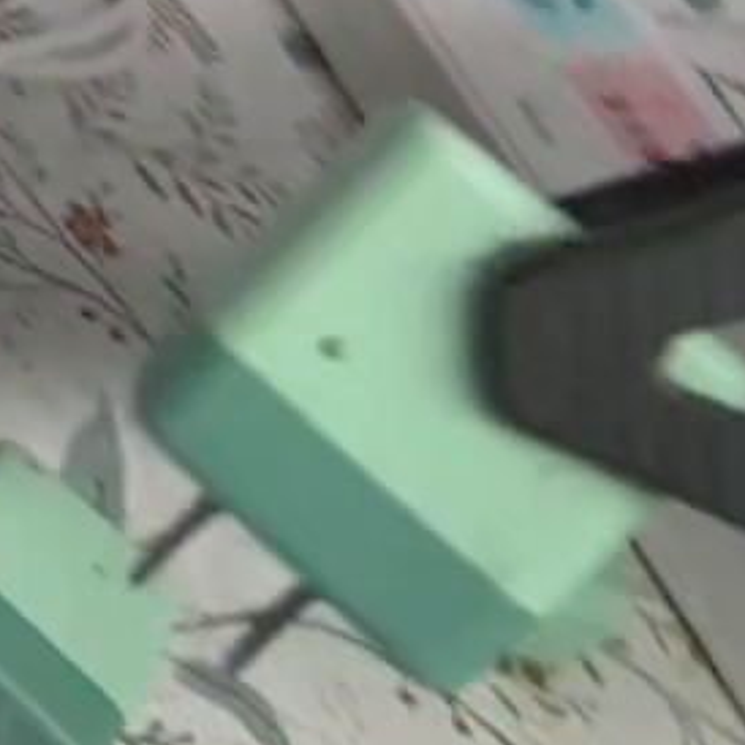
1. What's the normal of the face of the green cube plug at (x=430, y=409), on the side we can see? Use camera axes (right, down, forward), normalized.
[0.13, 0.16, -0.98]
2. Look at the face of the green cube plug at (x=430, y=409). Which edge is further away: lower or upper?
The lower edge.
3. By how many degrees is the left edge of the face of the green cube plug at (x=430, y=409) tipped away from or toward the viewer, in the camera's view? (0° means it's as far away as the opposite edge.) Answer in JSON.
{"direction": "toward", "degrees": 9}
